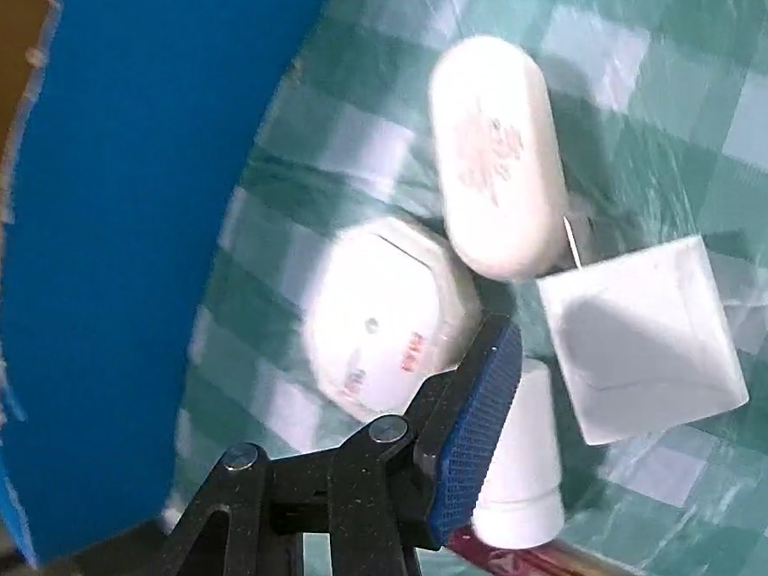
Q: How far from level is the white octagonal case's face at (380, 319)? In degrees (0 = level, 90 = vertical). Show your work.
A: Normal (right, down, forward): (-0.50, 0.07, -0.86)
Up: (-0.50, 0.08, -0.86)
Result: 1°
